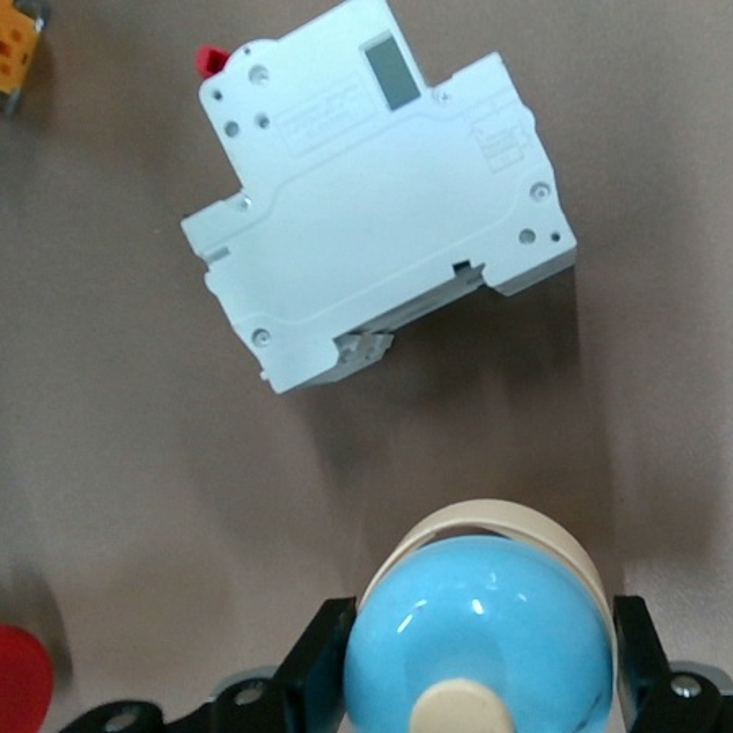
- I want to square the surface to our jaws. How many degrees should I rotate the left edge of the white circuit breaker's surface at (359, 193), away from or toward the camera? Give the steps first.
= Normal (right, down, forward): x=-0.31, y=0.05, z=-0.95
Line between the fingertips: x=0.97, y=-0.02, z=-0.24
Result: Turn it toward the camera by 4 degrees.
